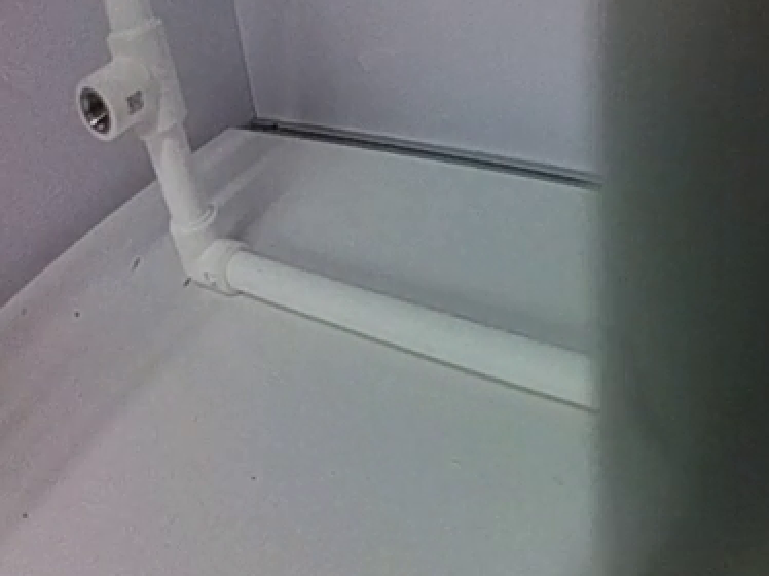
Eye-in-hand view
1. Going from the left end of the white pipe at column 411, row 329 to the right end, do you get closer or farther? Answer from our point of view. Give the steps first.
Ends: right column 598, row 387; left column 226, row 267
Axis, left to right (right, down, forward): x=0.83, y=0.25, z=-0.49
Result: Closer.
